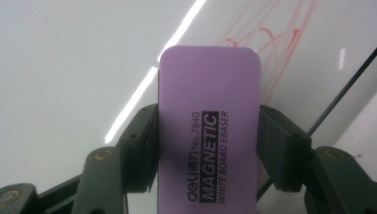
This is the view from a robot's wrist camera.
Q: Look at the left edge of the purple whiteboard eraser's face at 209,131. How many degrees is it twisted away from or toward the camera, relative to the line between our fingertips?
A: 0 deg
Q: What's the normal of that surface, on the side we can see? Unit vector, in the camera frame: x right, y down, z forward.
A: [-0.01, 0.01, -1.00]
